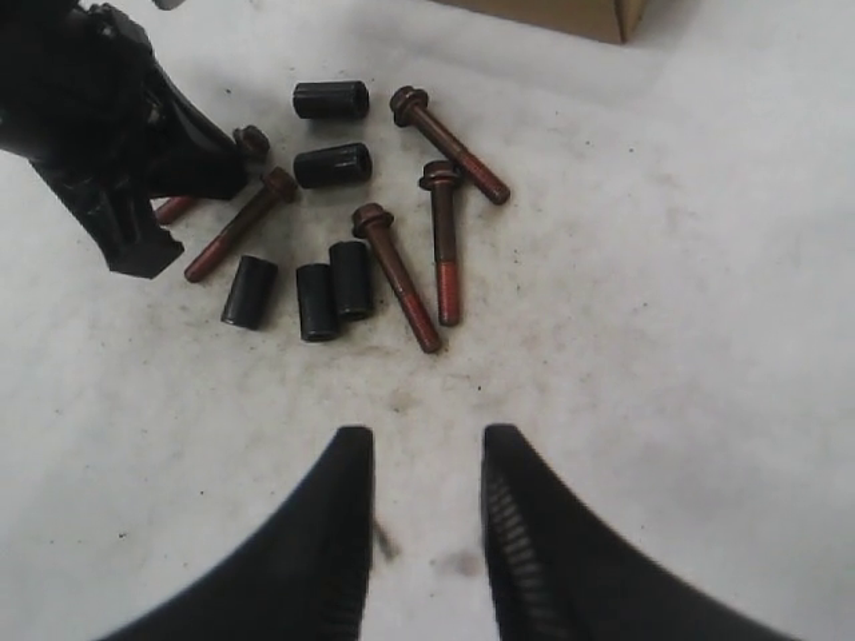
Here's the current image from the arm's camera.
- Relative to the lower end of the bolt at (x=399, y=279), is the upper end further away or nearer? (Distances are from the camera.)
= further away
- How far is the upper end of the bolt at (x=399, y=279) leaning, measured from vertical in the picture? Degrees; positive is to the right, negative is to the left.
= -26
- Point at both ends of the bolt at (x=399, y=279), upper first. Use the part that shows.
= (x=363, y=206) and (x=434, y=352)
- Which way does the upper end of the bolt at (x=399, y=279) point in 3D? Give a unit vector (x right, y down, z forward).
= (-0.43, -0.87, 0.25)
